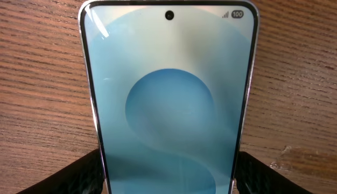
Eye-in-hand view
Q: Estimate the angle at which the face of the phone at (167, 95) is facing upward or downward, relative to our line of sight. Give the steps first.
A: Normal (right, down, forward): (0.01, 0.33, -0.95)
Result: down by 19°
